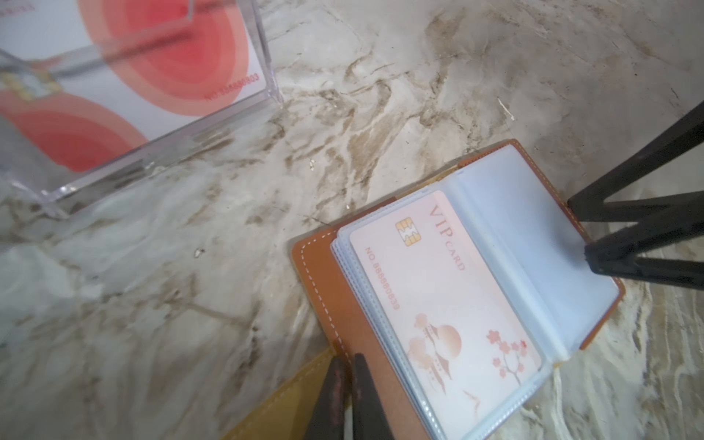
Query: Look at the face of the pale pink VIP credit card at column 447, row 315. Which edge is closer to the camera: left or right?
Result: left
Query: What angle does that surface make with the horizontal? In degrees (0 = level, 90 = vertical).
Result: 2°
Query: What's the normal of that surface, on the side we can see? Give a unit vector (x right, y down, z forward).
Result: (0.18, -0.36, -0.92)
